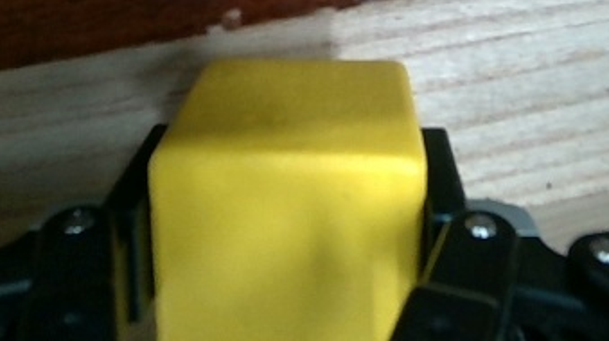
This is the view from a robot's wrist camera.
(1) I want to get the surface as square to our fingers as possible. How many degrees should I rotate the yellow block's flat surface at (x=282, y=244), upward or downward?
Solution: 0°
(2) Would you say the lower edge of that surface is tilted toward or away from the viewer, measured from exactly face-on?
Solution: away
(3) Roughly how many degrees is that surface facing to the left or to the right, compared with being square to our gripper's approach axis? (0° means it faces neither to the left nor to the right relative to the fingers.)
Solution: 3° left
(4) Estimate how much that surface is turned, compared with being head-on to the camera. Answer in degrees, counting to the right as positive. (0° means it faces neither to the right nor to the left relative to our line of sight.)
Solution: -8
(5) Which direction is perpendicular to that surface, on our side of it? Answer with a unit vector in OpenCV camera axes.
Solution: (-0.10, 0.46, -0.88)
